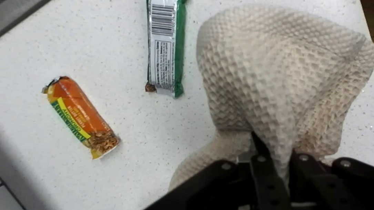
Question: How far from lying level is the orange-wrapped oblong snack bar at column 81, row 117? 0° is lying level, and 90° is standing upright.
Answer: 0°

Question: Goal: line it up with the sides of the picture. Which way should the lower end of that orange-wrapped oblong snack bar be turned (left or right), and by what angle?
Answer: turn it 36° left

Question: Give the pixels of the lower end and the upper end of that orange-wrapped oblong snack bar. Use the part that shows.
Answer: column 107, row 152 and column 54, row 79

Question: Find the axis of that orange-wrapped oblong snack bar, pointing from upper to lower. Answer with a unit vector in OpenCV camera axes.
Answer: [0.51, 0.85, 0.12]

